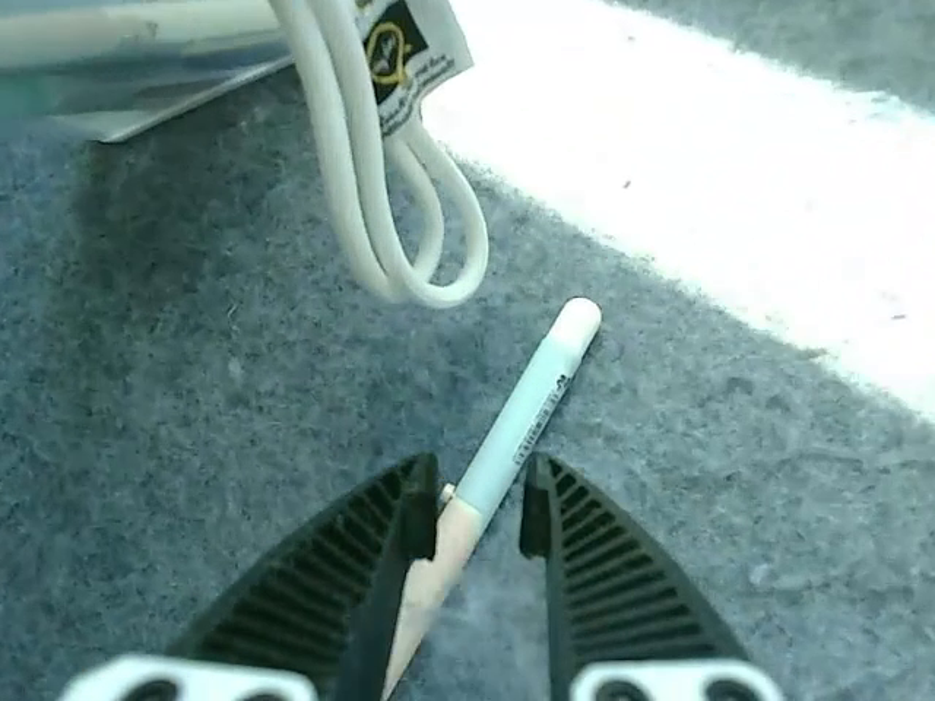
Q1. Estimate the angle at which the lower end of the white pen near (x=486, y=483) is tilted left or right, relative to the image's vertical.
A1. 29° left

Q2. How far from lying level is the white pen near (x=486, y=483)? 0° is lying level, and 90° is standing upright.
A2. 1°

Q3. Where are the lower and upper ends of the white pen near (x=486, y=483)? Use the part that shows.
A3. (x=370, y=691) and (x=589, y=300)

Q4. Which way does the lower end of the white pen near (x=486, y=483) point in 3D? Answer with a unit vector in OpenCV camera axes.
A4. x=-0.49, y=0.87, z=-0.05

